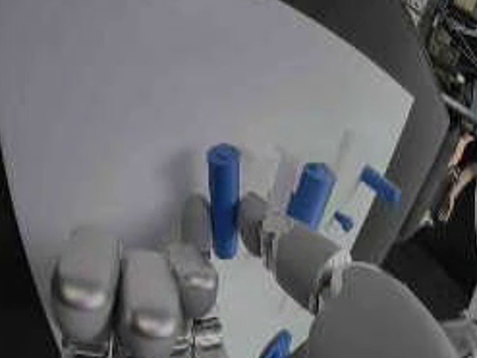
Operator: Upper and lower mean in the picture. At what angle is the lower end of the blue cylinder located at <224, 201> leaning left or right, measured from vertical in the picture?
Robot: Right by 3°
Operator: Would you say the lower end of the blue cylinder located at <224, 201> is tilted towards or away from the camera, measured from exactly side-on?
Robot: Away
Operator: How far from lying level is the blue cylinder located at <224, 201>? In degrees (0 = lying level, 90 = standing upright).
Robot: 2°
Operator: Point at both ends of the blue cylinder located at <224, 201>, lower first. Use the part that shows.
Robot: <227, 258> and <221, 144>
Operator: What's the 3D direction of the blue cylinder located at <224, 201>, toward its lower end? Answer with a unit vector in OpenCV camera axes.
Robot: (0.01, 0.80, 0.60)
